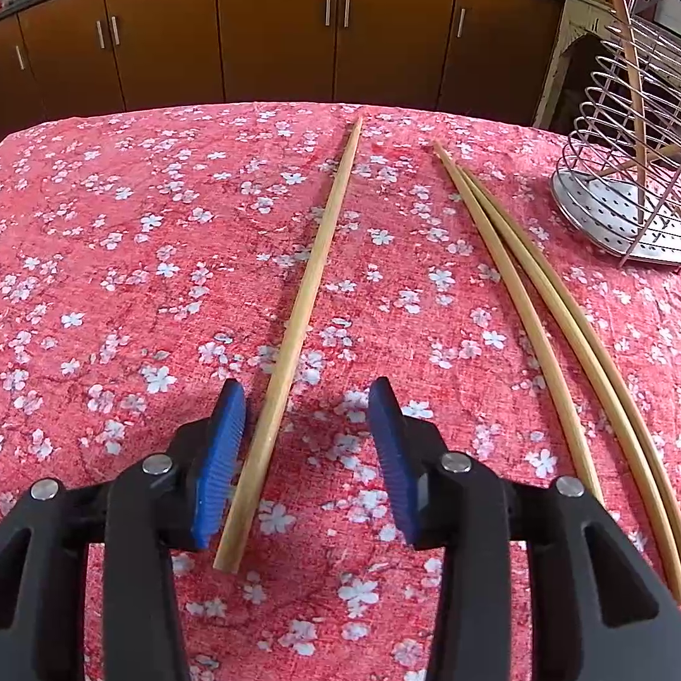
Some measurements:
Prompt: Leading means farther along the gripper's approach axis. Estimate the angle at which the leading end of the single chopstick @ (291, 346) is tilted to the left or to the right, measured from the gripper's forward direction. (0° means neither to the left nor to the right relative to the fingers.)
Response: 16° to the right.

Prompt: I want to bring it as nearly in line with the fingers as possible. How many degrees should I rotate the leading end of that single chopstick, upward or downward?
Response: Turn it 36° downward.

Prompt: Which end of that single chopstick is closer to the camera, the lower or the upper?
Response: The lower end.

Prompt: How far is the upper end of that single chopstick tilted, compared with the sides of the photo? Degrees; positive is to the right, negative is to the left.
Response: 17

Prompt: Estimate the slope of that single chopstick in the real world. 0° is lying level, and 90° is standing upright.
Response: 0°.

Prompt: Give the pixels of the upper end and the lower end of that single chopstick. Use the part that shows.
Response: (359, 117) and (224, 572)

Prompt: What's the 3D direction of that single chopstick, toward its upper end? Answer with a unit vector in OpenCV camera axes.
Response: x=0.18, y=-0.83, z=0.53

